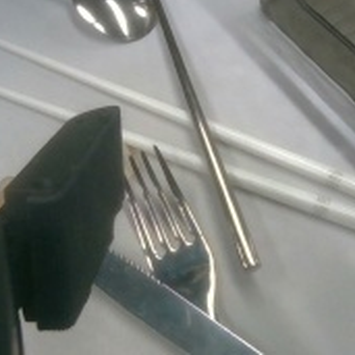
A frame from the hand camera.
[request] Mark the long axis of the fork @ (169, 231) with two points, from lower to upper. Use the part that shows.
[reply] (210, 319) and (131, 150)
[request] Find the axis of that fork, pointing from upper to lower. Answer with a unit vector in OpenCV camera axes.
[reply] (0.41, 0.77, -0.48)
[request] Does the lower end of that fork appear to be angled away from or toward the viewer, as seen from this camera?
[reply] toward the viewer
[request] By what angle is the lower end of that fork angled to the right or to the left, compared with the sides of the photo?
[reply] to the right by 25 degrees
